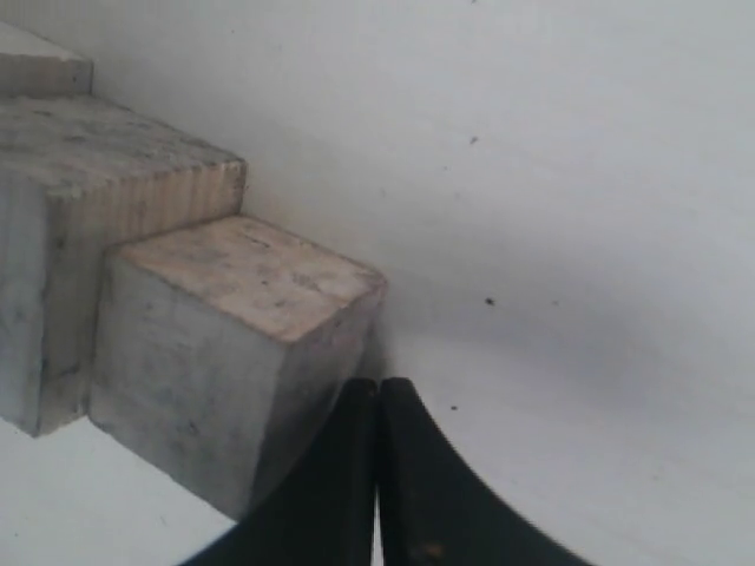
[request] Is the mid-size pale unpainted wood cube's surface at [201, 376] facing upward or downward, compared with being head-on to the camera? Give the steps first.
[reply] Normal (right, down, forward): x=-0.42, y=0.26, z=-0.87
Result: down
